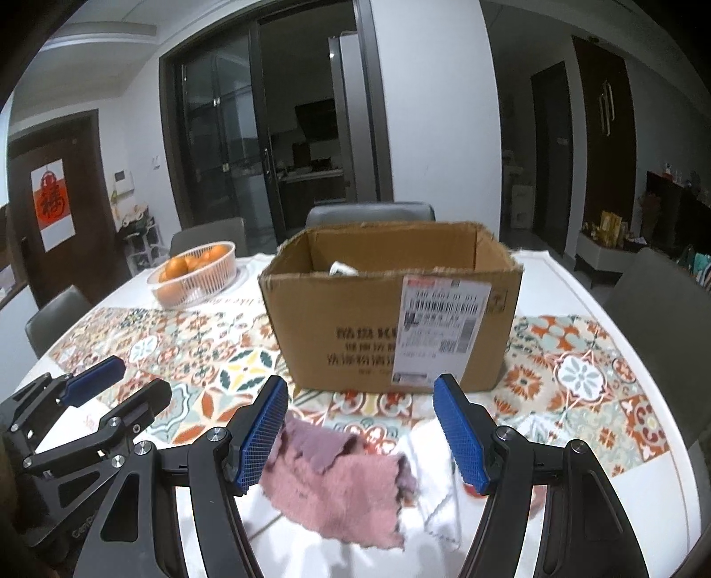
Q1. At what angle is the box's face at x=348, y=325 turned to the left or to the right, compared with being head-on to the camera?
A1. 12 deg to the left.

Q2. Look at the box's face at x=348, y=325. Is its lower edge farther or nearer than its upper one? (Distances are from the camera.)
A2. Farther.

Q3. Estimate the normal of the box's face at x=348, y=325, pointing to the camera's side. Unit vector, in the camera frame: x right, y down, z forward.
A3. [-0.14, 0.50, -0.85]

